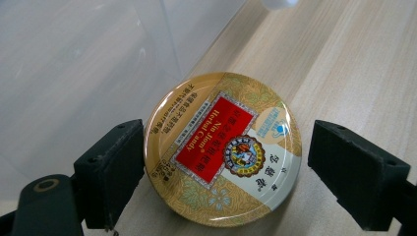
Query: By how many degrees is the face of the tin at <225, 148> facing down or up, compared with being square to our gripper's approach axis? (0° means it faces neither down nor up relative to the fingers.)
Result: up by 37°
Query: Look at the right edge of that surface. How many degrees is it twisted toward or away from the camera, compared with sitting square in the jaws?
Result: toward the camera by 1°
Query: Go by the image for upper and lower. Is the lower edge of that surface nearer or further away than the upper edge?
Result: nearer
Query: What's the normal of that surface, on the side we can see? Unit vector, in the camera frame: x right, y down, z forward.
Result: (-0.02, -0.34, -0.94)
